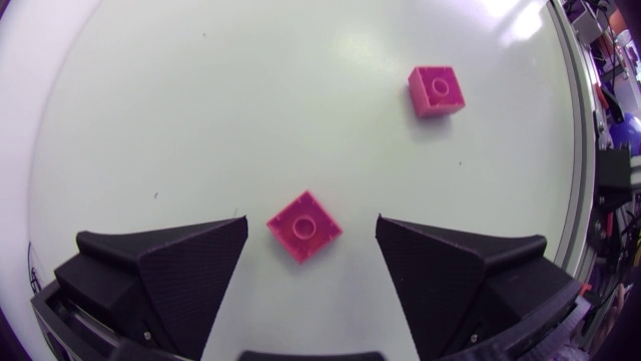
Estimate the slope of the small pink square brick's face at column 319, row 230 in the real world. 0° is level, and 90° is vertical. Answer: 2°.
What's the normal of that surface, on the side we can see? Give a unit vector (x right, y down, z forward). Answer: (-0.02, -0.09, -1.00)
